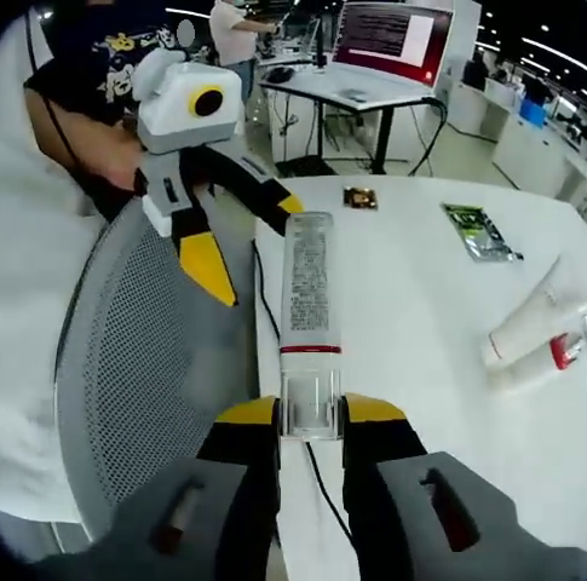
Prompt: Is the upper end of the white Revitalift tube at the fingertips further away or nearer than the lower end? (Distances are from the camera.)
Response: further away

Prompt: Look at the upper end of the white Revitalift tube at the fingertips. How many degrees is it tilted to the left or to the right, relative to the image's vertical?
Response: left by 1°

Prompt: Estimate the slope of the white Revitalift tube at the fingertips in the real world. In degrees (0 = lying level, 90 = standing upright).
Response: 8°

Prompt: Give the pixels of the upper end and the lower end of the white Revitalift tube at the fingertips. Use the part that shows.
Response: (308, 212) and (311, 439)

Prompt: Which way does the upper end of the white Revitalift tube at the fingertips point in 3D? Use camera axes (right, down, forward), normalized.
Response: x=0.01, y=-0.91, z=0.42

